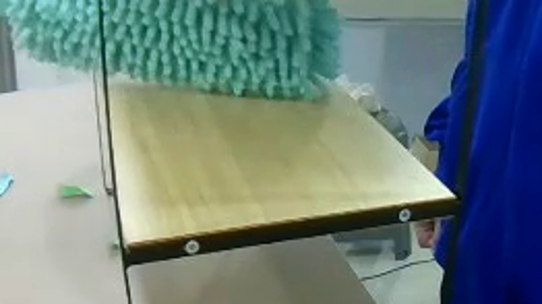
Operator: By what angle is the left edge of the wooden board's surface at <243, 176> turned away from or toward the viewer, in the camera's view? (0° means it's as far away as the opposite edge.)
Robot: 3 degrees away from the viewer
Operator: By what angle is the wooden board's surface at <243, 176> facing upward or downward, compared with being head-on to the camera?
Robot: 65 degrees upward
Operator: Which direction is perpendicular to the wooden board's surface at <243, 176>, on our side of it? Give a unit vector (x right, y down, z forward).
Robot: [0.00, -0.92, -0.40]
